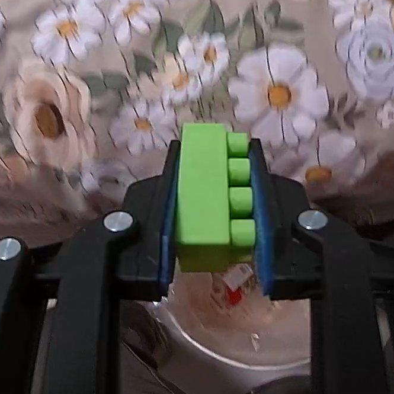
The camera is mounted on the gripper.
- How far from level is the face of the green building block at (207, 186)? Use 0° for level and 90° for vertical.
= 15°
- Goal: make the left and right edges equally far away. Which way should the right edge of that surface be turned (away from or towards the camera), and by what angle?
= turn it 1° away from the camera
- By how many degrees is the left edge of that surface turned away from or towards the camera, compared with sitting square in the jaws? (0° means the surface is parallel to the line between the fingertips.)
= 1° away from the camera
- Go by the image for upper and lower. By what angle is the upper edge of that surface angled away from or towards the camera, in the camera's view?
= 34° away from the camera
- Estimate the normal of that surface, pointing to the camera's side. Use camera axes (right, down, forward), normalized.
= [-0.04, -0.53, -0.84]
